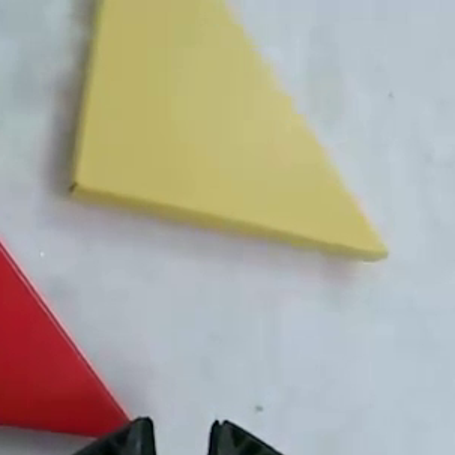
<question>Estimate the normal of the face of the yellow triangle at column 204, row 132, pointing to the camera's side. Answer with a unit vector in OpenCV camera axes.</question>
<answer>x=0.31, y=-0.20, z=-0.93</answer>
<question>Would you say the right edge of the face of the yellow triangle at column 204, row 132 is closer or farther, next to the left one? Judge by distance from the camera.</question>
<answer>farther</answer>
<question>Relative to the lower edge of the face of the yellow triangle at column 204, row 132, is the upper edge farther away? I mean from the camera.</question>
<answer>yes</answer>
